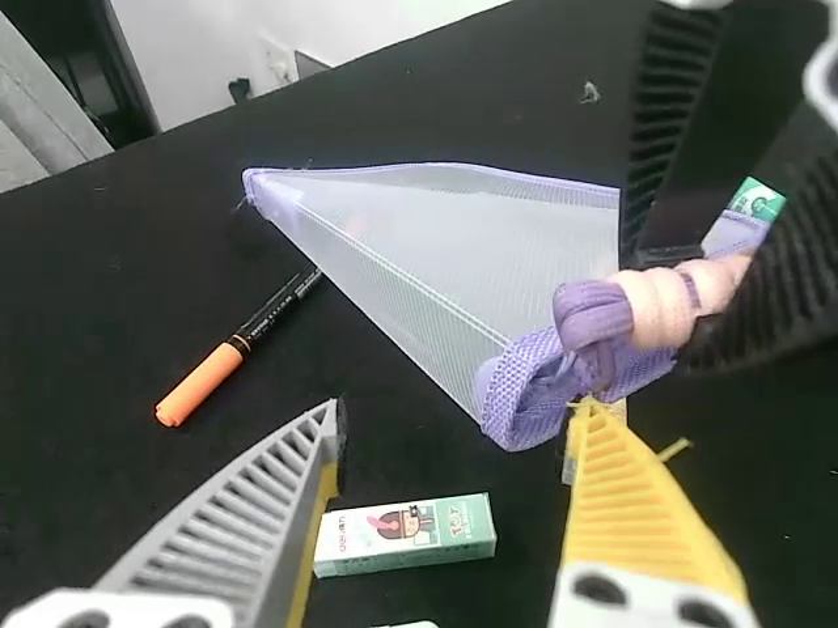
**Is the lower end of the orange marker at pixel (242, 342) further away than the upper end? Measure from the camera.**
No.

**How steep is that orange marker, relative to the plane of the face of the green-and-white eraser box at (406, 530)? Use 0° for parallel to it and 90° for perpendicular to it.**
7 degrees.

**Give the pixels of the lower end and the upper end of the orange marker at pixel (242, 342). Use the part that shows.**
(162, 423) and (316, 267)

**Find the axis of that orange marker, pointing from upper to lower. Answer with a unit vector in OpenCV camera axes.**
x=-0.44, y=0.61, z=-0.65

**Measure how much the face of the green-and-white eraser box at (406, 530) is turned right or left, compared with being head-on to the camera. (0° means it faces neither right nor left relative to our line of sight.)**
Left by 6 degrees.

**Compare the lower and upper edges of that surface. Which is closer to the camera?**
The lower edge.

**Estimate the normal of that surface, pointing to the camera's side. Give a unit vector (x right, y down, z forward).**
x=-0.08, y=-0.67, z=-0.74

